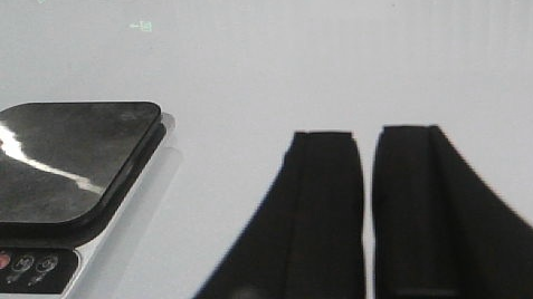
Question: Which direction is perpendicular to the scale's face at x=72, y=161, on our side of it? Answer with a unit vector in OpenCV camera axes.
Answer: x=-0.11, y=-0.81, z=-0.57

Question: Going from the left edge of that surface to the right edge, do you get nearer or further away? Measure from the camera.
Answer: Nearer.

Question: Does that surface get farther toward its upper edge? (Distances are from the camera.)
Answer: Yes.

